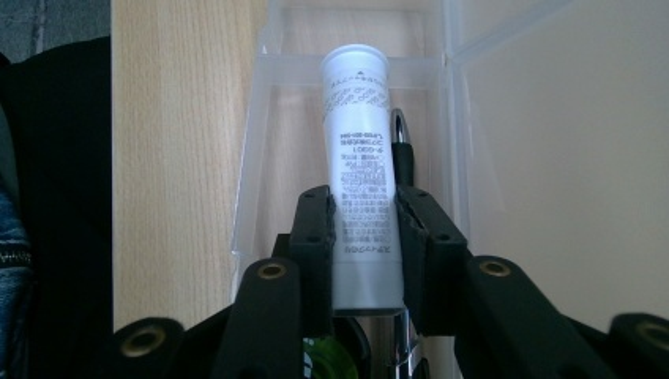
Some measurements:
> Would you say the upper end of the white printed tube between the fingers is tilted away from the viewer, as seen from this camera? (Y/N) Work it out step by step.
Ends: upper (x=354, y=44); lower (x=370, y=314)
Axis, lower to upper (right, down, forward): (-0.04, -0.99, 0.16)
Result: Y
